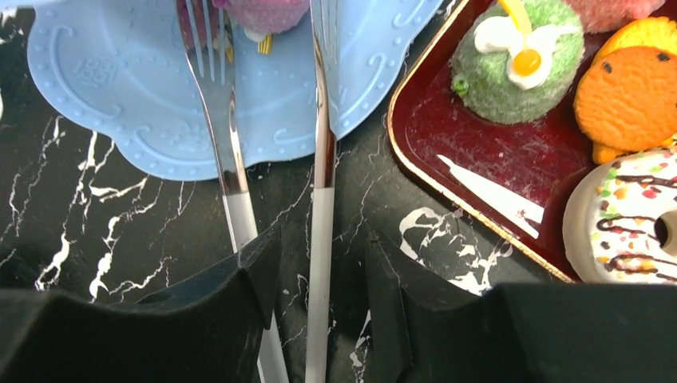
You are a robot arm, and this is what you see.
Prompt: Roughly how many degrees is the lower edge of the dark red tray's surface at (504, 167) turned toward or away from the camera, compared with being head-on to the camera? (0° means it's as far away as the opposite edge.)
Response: 8° toward

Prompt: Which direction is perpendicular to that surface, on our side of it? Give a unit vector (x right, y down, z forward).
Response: x=-0.20, y=-0.07, z=-0.98

